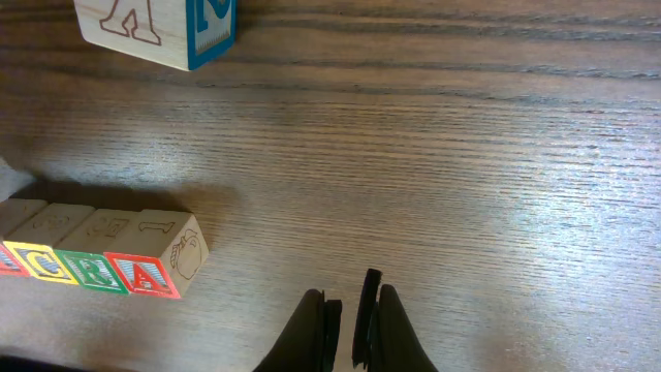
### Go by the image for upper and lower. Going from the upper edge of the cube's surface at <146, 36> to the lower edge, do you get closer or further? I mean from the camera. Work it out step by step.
Normal (right, down, forward): x=-0.19, y=0.61, z=-0.77
Result: further

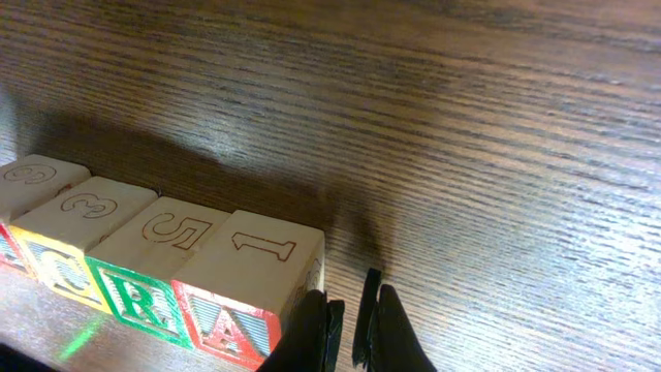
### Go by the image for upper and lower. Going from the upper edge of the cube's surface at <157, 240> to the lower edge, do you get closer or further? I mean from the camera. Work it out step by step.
Normal (right, down, forward): x=0.05, y=-0.81, z=-0.58
Result: closer

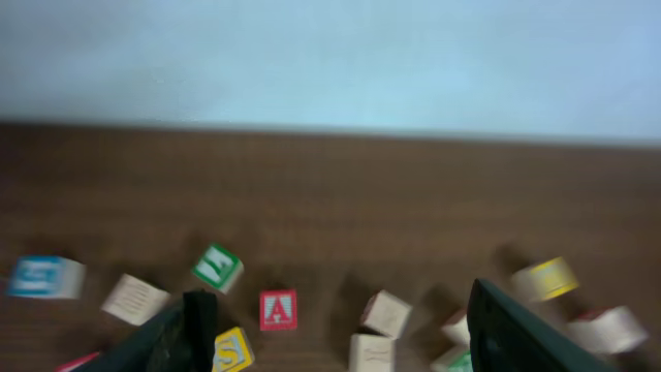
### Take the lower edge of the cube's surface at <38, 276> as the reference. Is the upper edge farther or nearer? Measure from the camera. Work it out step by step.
Normal (right, down, forward): x=0.15, y=-0.39, z=-0.91
Result: farther

